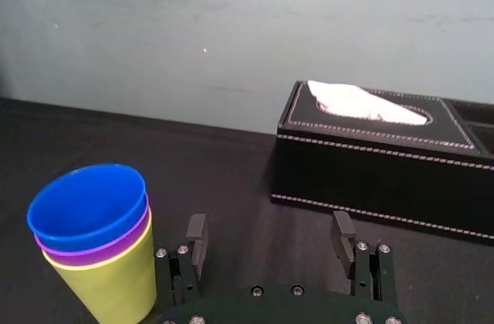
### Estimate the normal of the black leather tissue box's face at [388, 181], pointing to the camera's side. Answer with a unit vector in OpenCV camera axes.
(-0.27, 0.57, -0.77)

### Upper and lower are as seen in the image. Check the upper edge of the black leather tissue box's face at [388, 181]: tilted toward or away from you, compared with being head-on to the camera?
Toward me.

